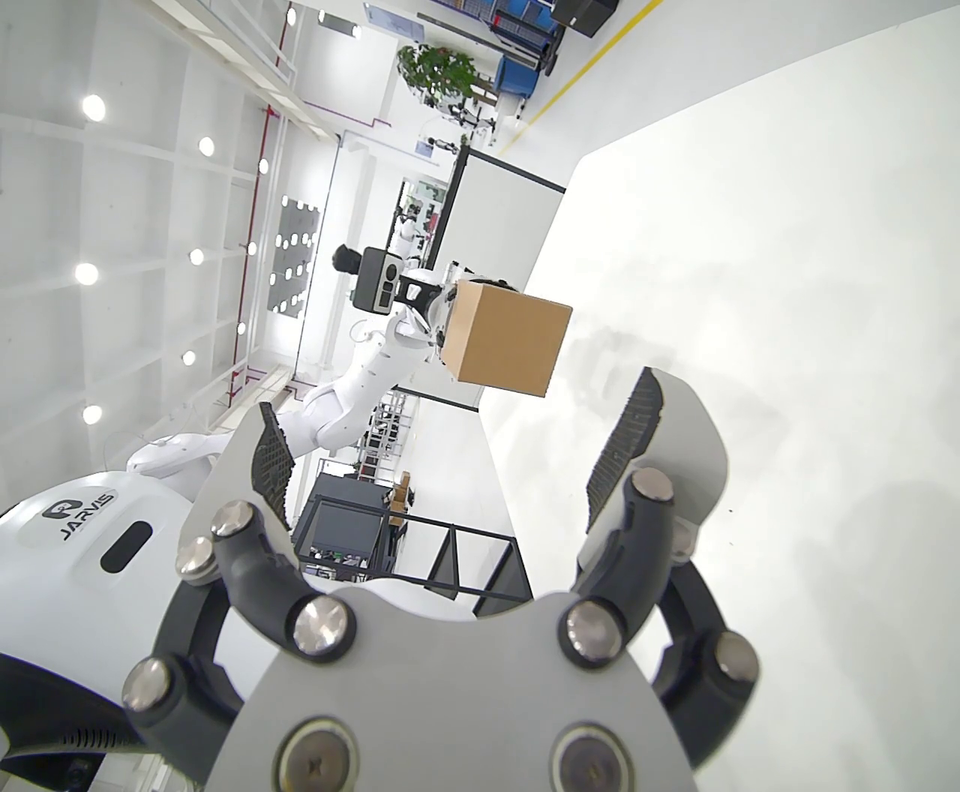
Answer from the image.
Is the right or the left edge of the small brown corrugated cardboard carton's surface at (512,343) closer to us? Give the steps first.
Normal (right, down, forward): [0.25, 0.35, -0.90]
Result: Left

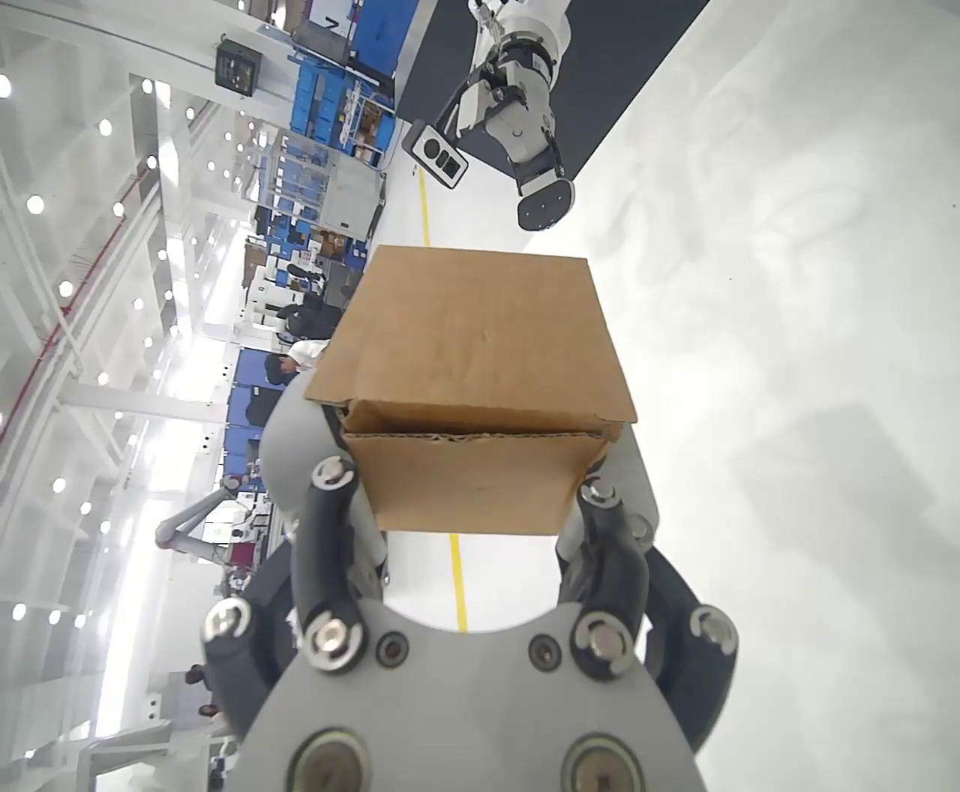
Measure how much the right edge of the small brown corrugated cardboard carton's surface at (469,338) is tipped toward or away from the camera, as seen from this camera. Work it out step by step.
Normal (right, down, forward): [0.06, -0.64, -0.77]
Result: 3° away

